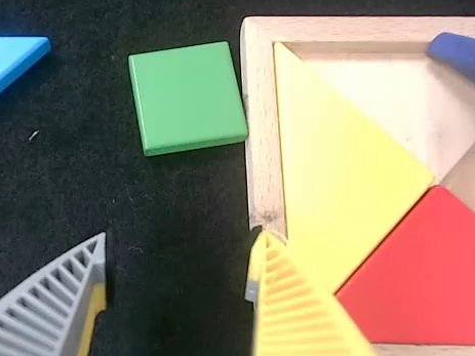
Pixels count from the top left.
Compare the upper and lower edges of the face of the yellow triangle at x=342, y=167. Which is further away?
upper

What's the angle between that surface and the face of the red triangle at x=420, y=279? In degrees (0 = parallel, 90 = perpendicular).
2°

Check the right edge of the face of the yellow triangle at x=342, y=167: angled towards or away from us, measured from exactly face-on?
away

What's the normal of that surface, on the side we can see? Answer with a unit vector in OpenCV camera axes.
(0.23, -0.24, -0.94)

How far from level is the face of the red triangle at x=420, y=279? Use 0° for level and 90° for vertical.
2°

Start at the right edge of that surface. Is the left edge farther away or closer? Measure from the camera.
closer

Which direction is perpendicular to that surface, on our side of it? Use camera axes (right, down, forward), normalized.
(0.22, -0.20, -0.95)

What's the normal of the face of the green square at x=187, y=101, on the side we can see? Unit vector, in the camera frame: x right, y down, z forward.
(0.22, -0.23, -0.95)

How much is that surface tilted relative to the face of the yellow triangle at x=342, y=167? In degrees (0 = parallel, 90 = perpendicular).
1°

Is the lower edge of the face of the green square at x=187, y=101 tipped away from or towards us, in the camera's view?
towards

